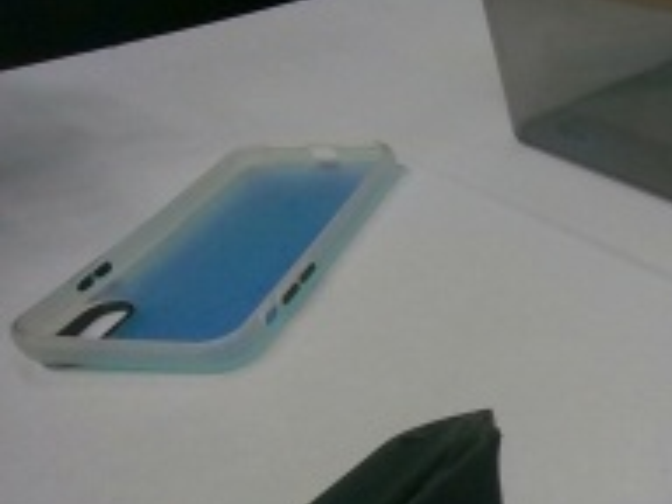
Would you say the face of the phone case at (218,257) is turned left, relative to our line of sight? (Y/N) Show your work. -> Normal (right, down, forward): (-0.31, -0.84, -0.44)
Result: Y
